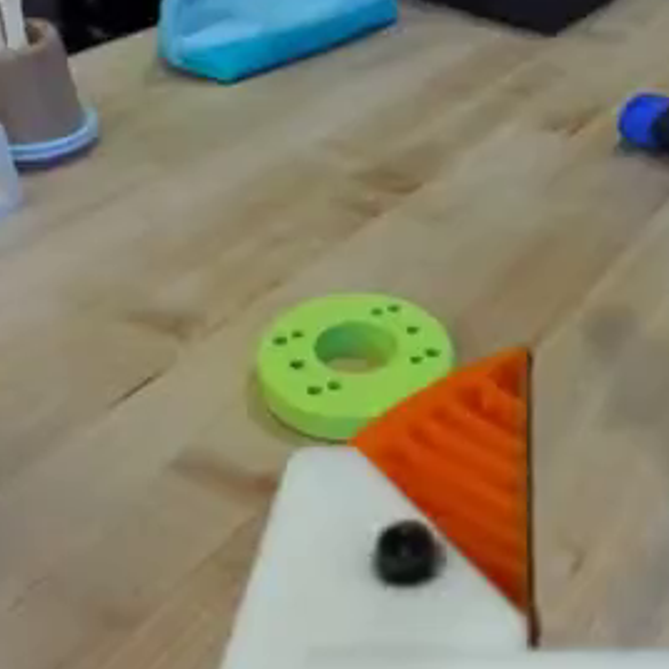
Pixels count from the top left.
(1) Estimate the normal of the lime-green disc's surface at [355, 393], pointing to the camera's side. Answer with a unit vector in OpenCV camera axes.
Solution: [-0.04, -0.77, -0.63]
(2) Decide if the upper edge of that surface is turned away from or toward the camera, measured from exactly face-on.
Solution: Away.
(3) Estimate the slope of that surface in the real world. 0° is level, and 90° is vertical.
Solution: 1°.
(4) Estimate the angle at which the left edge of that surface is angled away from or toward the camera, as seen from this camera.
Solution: Away by 2°.
